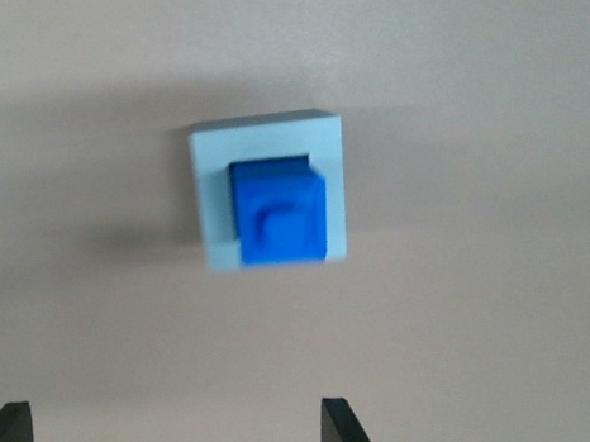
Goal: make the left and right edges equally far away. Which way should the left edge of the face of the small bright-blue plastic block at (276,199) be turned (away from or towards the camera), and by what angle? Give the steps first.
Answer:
Normal (right, down, forward): (0.10, 0.26, -0.96)
Result: Turn it 4 degrees away from the camera.
